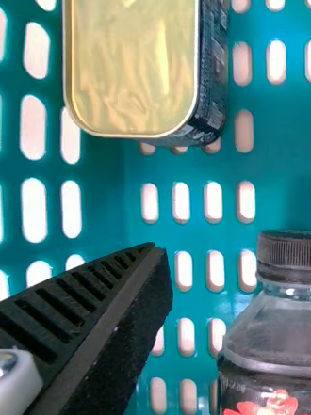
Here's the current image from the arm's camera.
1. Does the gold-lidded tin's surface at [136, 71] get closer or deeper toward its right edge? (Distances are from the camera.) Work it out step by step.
Normal (right, down, forward): x=-0.44, y=0.01, z=-0.90
Result: Closer
